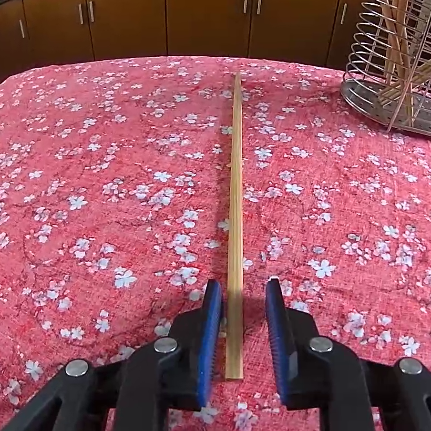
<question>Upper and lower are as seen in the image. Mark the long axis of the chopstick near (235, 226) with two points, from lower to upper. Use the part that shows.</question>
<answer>(234, 378) and (238, 73)</answer>
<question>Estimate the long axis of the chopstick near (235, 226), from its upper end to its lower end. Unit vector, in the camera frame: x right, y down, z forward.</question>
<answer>x=-0.05, y=0.78, z=-0.63</answer>
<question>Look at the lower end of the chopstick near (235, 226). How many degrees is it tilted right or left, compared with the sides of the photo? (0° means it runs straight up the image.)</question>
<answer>Left by 1°</answer>
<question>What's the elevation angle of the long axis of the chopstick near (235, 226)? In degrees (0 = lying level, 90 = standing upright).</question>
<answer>0°</answer>
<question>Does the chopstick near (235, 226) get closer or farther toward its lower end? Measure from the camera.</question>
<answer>Closer</answer>
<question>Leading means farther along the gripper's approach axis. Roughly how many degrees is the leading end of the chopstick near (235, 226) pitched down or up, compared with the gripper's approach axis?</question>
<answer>Up by 36°</answer>
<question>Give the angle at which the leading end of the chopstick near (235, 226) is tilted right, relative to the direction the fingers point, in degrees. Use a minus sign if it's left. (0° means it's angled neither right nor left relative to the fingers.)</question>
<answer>0</answer>
